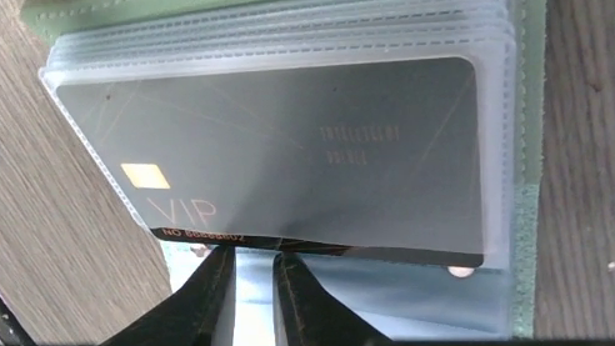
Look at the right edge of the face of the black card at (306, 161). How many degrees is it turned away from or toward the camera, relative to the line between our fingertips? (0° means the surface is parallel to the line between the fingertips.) toward by 20°
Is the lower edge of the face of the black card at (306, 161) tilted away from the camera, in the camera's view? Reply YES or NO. YES
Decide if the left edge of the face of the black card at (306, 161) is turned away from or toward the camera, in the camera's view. away
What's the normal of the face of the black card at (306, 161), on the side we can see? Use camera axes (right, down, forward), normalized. (-0.28, 0.69, -0.67)
